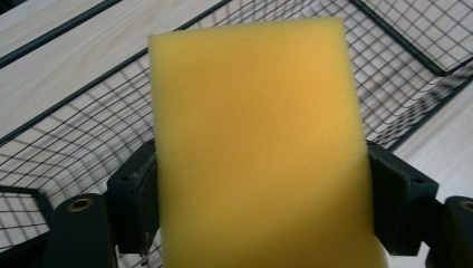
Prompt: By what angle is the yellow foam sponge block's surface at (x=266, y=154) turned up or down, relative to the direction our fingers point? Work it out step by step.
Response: Normal (right, down, forward): (0.03, -0.08, -1.00)
Fingers: (0.00, -0.30, 0.95)
Result: Up by 22°

